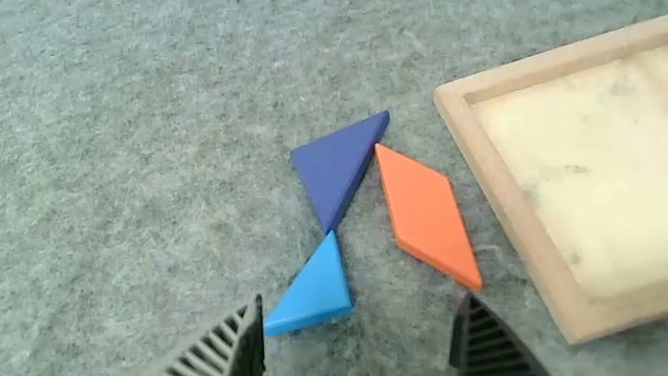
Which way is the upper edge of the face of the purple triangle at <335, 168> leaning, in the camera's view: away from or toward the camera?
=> Away from the camera
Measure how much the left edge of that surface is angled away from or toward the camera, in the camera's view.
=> Away from the camera by 11 deg
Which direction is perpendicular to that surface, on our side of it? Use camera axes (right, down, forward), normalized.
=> (-0.16, -0.55, -0.82)
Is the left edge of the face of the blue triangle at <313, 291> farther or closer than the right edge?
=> Farther
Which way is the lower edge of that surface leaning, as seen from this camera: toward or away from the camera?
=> Toward the camera
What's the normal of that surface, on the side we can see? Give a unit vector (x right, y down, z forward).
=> (-0.23, -0.60, -0.76)
